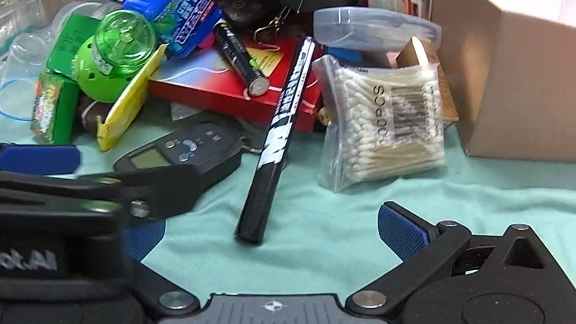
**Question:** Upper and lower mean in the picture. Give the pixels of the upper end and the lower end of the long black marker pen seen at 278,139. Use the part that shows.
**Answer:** 308,36 and 247,241

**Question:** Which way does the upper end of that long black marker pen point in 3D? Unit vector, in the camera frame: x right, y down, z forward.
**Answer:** [0.25, -0.90, 0.35]

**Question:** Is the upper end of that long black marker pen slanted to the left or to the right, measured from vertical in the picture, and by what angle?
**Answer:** Right by 17 deg.

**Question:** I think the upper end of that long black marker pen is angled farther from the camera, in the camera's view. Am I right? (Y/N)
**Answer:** Y

